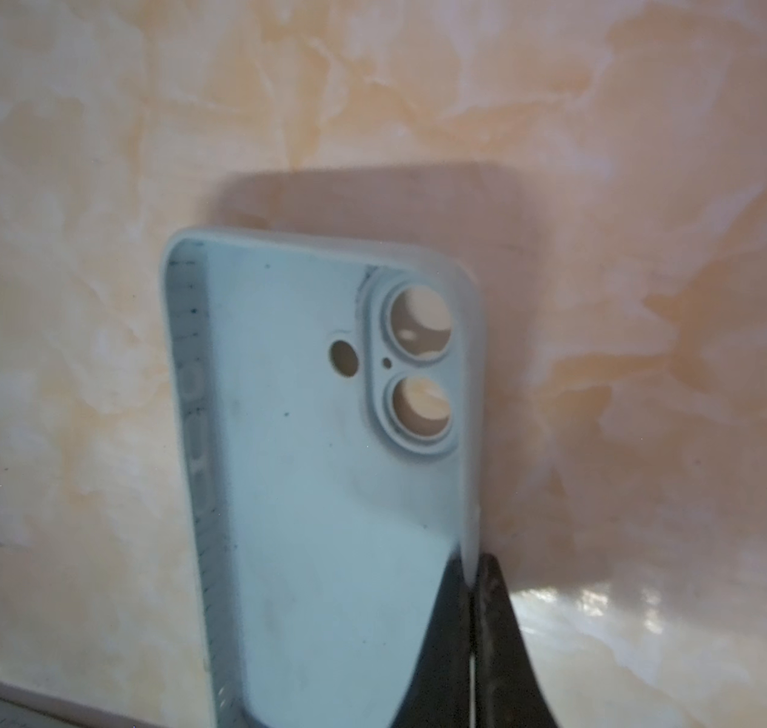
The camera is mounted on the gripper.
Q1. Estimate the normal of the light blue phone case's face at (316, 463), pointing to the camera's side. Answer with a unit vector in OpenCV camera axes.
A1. (-0.46, 0.28, -0.84)

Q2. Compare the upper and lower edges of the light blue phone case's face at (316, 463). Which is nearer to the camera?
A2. Upper.

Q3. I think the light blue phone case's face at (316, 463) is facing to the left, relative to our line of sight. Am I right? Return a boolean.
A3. True

